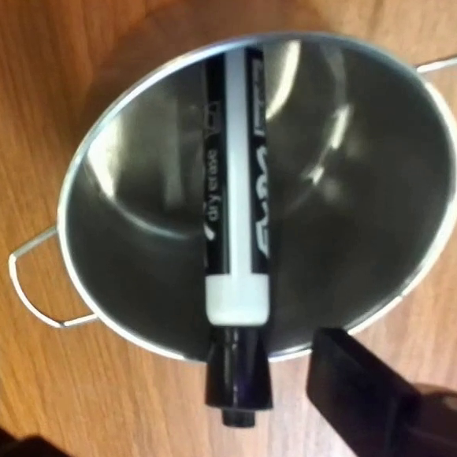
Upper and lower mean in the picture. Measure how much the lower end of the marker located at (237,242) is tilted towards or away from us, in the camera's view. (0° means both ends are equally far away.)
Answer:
7 degrees towards us
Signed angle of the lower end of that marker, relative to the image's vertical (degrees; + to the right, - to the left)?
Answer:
1
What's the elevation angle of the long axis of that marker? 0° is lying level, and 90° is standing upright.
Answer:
39 degrees
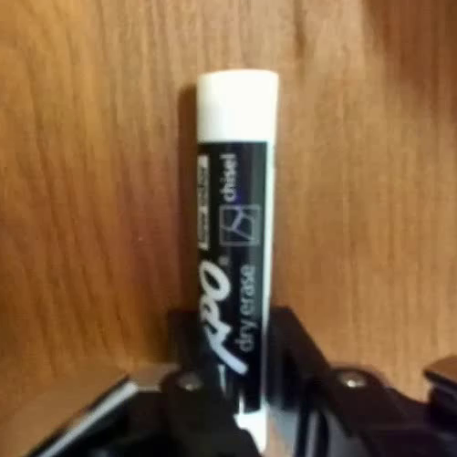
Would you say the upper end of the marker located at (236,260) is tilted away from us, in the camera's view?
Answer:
No
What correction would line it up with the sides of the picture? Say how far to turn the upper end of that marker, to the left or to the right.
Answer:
Turn it 1 degree to the right
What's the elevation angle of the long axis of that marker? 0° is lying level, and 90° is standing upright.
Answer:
4 degrees
